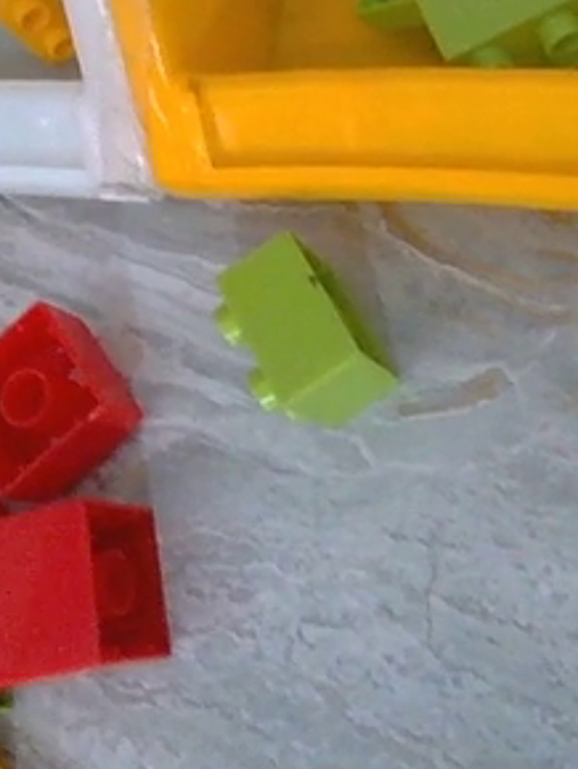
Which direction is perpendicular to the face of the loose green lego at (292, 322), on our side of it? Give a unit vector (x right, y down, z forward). [-0.34, -0.18, -0.92]
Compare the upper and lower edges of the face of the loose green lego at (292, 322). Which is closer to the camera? The lower edge.
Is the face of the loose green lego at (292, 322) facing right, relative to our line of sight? No.
